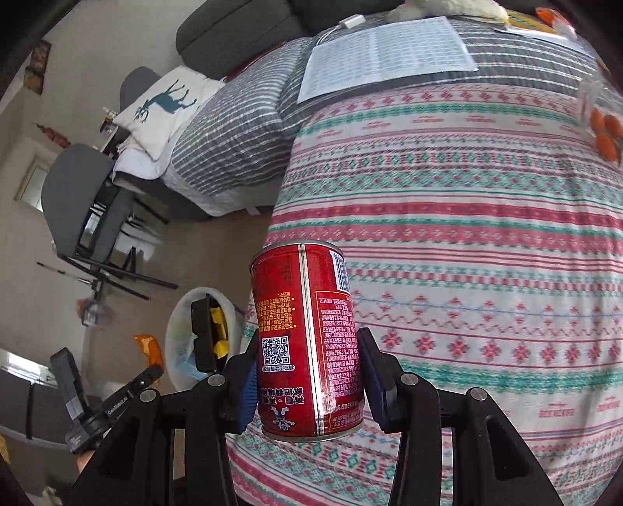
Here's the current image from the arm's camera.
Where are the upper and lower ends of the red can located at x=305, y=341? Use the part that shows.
x=298, y=240 and x=314, y=441
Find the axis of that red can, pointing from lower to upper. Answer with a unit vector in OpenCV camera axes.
(-0.08, -0.92, 0.39)
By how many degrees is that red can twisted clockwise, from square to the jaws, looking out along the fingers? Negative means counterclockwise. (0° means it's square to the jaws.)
-6
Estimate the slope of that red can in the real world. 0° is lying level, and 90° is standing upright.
5 degrees
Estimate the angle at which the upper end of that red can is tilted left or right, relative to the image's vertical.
4 degrees left
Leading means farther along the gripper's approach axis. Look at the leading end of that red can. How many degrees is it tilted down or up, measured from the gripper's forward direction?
57 degrees up
